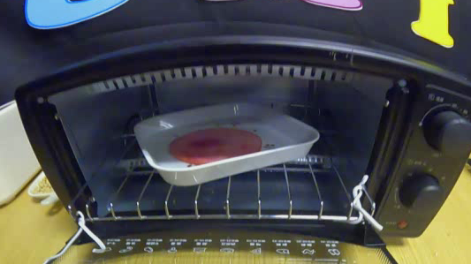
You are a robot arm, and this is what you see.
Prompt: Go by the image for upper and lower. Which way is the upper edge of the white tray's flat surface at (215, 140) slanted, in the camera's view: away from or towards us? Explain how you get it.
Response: Normal (right, down, forward): (-0.03, -0.89, -0.45)
Result: Away

